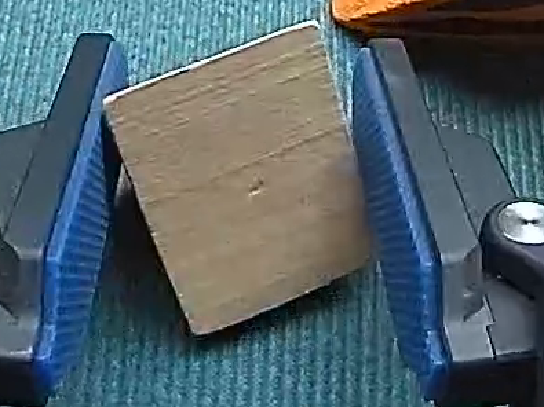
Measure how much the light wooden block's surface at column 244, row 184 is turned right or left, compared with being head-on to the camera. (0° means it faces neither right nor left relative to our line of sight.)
14° right
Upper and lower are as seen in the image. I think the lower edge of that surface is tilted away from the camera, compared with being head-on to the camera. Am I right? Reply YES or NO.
YES
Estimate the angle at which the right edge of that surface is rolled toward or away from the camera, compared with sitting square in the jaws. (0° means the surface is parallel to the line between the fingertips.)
12° away
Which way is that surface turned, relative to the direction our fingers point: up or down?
up
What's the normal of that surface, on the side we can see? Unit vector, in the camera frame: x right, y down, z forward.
(0.27, 0.30, -0.91)
